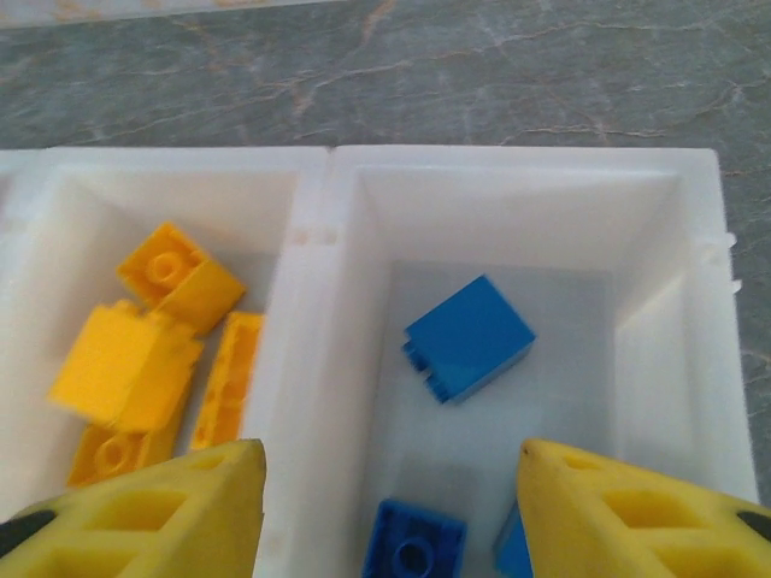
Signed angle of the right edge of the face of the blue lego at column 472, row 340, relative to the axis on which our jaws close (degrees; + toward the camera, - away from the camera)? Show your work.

Normal (right, down, forward): x=-0.13, y=-0.32, z=-0.94
Line between the fingertips: x=1.00, y=0.00, z=-0.01
Result: 7

